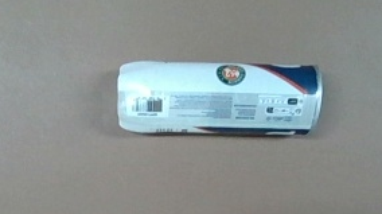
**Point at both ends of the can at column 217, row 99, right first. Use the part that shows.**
column 321, row 100 and column 117, row 98

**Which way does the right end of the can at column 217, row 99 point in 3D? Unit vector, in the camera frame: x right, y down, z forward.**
x=1.00, y=0.02, z=0.04

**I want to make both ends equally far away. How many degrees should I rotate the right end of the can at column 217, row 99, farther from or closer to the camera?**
Turn it 5 deg closer to the camera

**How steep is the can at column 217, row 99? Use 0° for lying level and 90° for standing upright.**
1 deg

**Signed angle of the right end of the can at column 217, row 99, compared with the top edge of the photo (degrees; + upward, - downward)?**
-1

